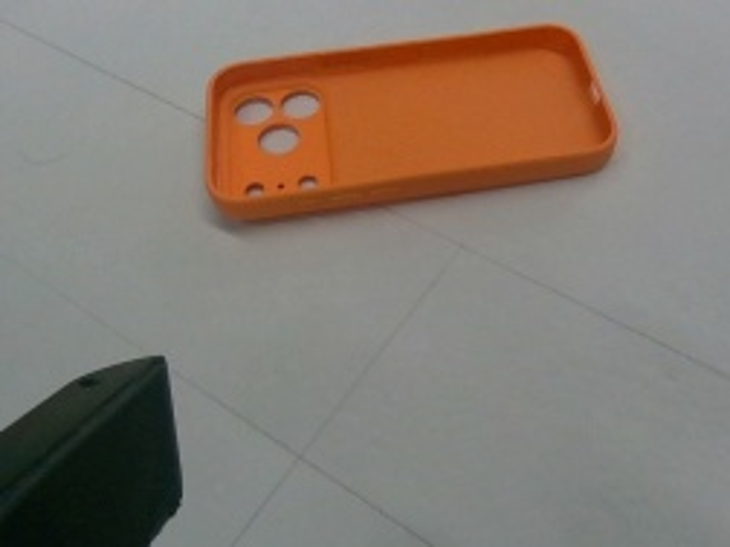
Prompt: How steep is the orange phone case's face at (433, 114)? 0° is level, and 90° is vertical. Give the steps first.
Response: Normal (right, down, forward): (-0.13, -0.54, -0.83)
Up: (-0.14, -0.55, -0.83)
Result: 1 degree

